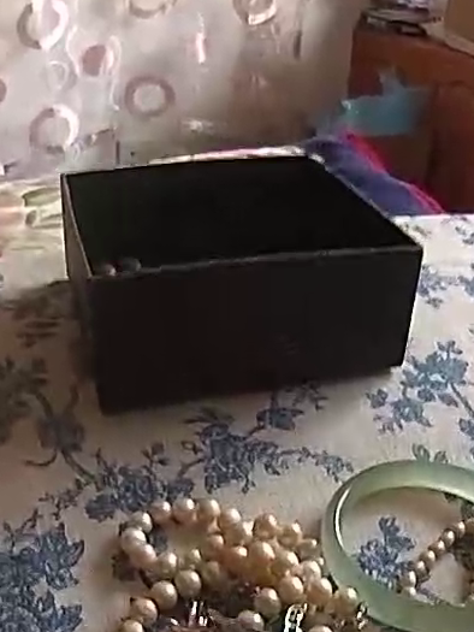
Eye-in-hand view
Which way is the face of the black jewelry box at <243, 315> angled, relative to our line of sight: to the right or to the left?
to the right

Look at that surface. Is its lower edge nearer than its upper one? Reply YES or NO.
NO

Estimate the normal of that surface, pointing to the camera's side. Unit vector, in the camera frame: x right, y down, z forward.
[0.29, 0.47, -0.83]

